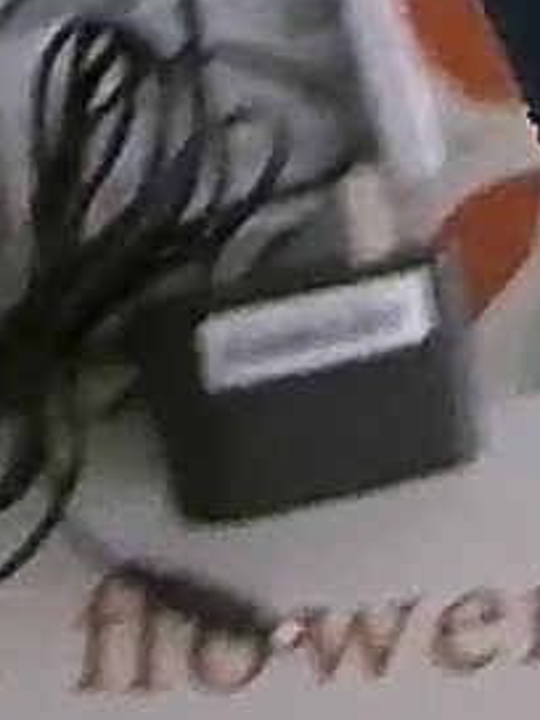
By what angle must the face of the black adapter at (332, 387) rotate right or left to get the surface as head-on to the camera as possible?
Turn it 16 degrees left
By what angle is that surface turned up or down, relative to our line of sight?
10 degrees down
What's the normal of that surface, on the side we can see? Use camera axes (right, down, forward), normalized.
[0.24, 0.15, -0.96]
